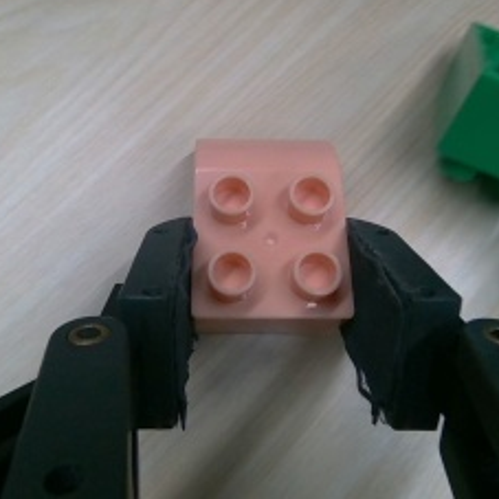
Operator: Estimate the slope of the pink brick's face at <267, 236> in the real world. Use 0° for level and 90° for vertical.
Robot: 3 deg
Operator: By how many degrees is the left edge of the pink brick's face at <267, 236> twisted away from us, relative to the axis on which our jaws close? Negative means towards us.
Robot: 1
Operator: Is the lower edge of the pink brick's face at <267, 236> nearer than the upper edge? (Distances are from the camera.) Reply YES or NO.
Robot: YES
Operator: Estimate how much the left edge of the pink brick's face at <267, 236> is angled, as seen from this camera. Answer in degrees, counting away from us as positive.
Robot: -4
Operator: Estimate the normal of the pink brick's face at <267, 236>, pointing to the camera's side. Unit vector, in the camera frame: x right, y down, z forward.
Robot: x=0.02, y=-0.35, z=-0.94
